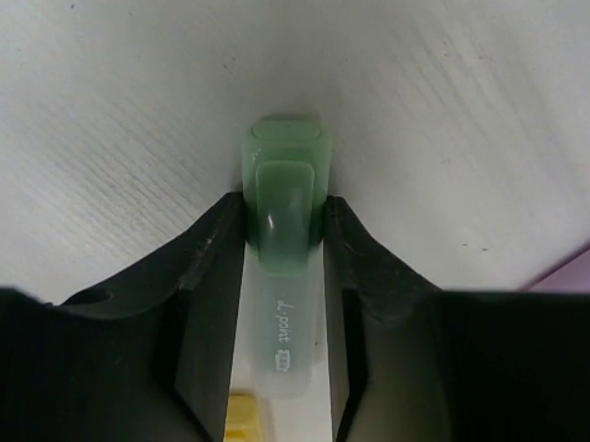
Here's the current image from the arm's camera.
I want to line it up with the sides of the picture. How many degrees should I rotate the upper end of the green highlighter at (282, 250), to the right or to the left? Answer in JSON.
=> {"turn": "none", "degrees": 0}
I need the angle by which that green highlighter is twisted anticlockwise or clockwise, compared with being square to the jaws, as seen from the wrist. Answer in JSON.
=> {"direction": "clockwise", "degrees": 1}
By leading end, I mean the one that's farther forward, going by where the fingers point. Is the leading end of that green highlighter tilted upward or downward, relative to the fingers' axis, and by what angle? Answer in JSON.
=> {"direction": "up", "degrees": 72}
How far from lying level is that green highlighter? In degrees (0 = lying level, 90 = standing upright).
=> 0°
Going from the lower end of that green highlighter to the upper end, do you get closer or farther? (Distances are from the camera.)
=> closer
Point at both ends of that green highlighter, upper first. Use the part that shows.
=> (282, 118) and (281, 397)
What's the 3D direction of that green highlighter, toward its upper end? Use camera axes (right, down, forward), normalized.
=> x=0.02, y=-0.75, z=-0.66
